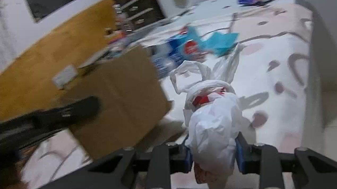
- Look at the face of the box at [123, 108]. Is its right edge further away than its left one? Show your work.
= Normal (right, down, forward): (0.59, 0.03, -0.81)
Result: yes
